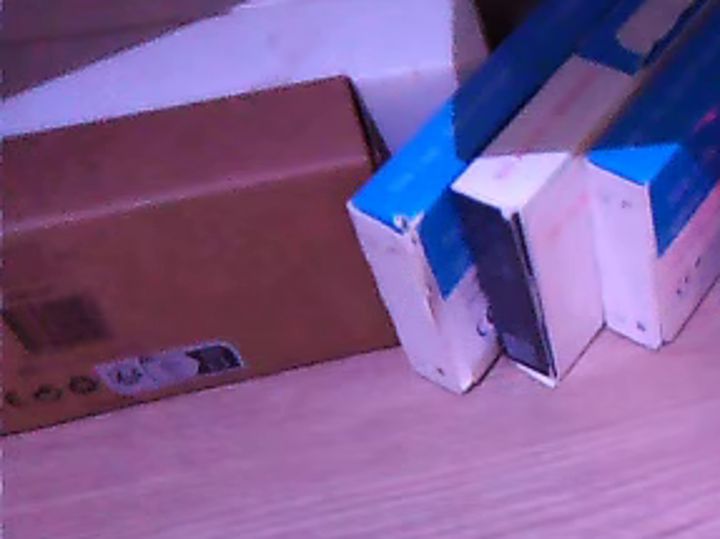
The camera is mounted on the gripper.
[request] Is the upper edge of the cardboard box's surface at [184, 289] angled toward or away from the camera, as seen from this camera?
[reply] Toward
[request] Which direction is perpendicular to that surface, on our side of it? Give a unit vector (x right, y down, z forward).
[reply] x=0.10, y=0.65, z=-0.76
